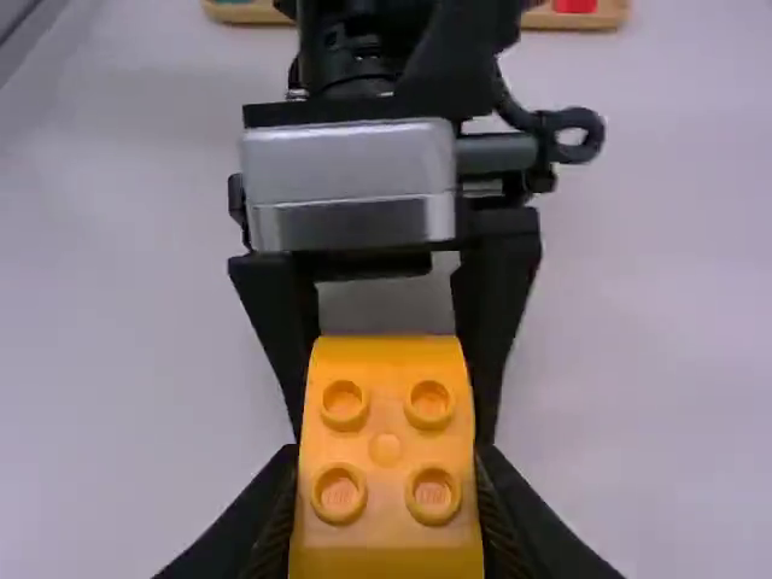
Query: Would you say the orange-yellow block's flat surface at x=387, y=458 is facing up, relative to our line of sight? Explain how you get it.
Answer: Normal (right, down, forward): x=0.01, y=-0.57, z=-0.82
Result: yes
